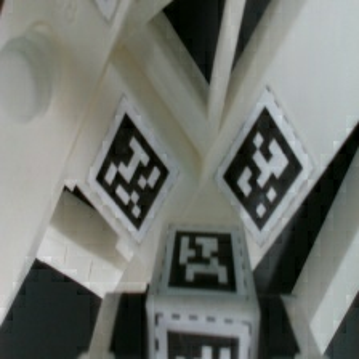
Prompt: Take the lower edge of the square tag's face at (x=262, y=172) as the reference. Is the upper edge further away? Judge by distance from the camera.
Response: no

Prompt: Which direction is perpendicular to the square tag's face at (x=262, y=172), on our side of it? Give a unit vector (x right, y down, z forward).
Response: [-0.08, 0.45, -0.89]

